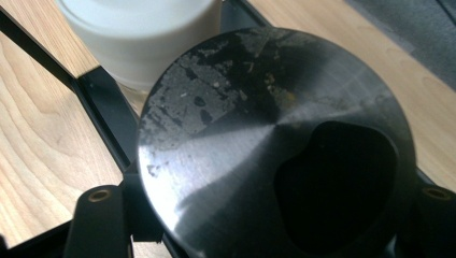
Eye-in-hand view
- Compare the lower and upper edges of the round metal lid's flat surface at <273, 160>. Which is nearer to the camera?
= Lower
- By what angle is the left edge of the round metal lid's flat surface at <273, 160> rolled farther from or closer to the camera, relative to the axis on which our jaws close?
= 2° farther
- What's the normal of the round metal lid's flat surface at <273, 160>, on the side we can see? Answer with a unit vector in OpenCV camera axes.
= x=-0.02, y=-0.30, z=-0.95
